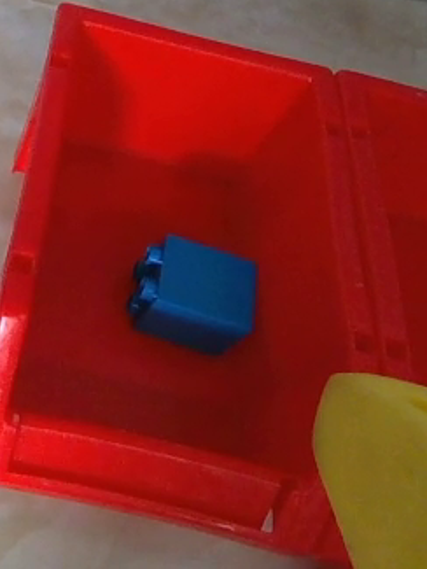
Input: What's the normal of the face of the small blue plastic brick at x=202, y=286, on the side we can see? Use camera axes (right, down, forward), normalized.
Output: (0.39, -0.37, -0.85)
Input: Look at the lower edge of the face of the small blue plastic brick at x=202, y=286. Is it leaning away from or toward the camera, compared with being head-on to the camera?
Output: toward
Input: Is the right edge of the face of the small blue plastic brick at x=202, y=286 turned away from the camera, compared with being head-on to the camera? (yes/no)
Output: yes
